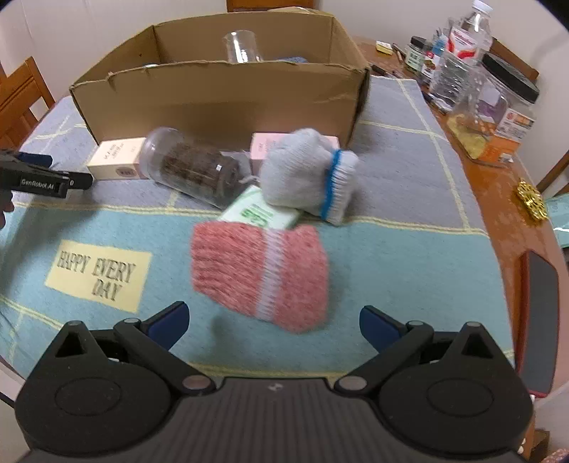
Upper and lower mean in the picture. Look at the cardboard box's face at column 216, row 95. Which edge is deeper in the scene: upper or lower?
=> Lower.
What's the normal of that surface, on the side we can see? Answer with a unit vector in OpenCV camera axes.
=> (-0.05, 0.87, -0.49)
